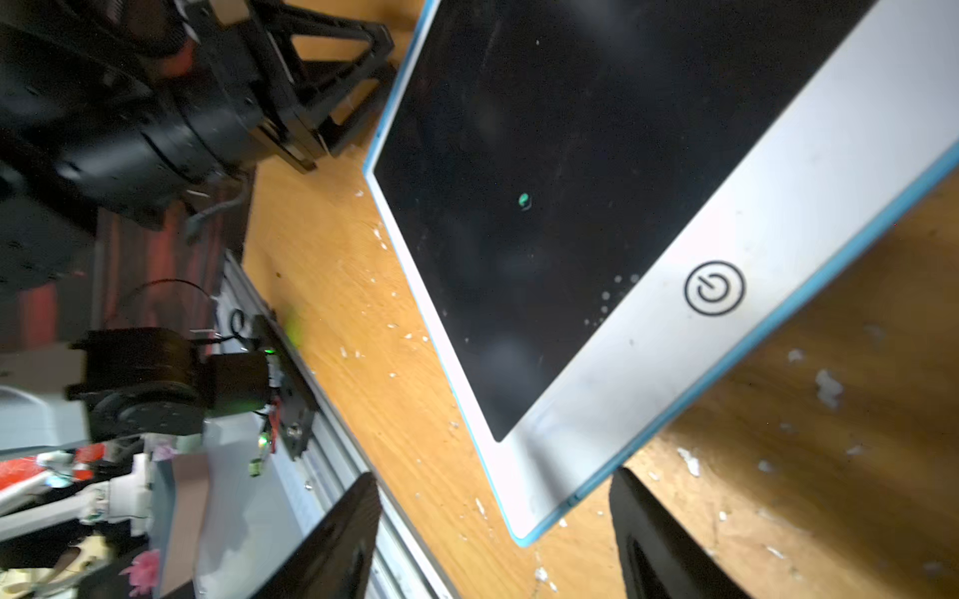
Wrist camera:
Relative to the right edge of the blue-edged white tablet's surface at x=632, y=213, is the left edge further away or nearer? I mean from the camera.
further away
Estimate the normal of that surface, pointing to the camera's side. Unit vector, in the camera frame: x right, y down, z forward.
x=-0.77, y=-0.05, z=-0.63
